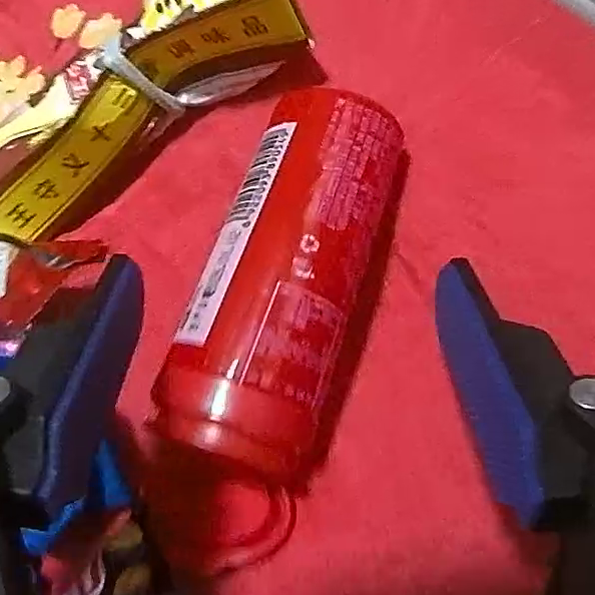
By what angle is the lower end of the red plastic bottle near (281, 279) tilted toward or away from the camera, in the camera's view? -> 22° toward the camera.
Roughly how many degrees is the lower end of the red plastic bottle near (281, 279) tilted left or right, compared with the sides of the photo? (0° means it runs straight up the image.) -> 19° left.
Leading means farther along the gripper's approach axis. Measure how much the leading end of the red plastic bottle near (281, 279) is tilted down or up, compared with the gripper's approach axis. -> 39° up.
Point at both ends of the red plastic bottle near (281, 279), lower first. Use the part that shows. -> (216, 464) and (344, 91)
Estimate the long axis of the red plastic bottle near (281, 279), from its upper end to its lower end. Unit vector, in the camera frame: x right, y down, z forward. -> x=-0.29, y=0.90, z=-0.32
